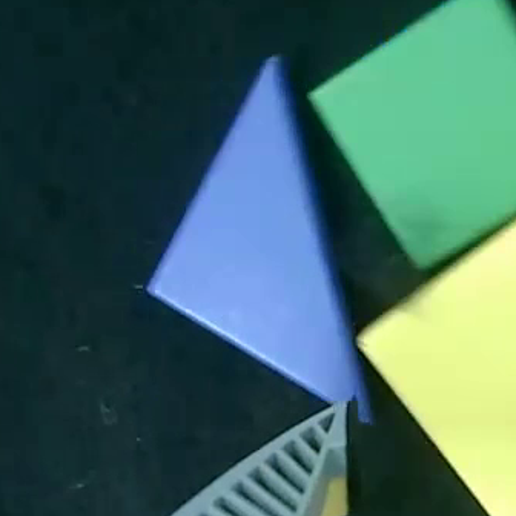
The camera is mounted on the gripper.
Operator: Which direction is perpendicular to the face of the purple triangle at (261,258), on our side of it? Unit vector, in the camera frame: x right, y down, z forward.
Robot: [-0.20, 0.12, -0.97]
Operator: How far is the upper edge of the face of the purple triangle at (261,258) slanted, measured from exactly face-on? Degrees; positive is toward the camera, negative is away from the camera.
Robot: 7
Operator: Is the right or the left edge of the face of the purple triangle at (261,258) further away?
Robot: the left edge
